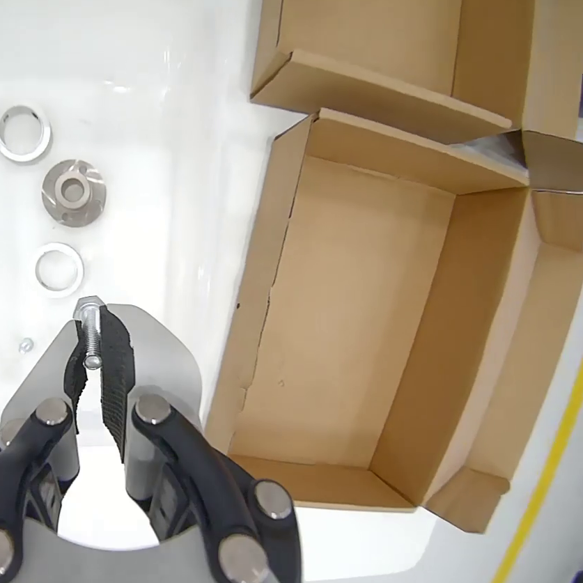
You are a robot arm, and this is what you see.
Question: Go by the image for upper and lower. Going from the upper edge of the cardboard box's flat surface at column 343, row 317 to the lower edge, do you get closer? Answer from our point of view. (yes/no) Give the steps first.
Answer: Normal (right, down, forward): (0.47, 0.11, -0.88)
Result: no

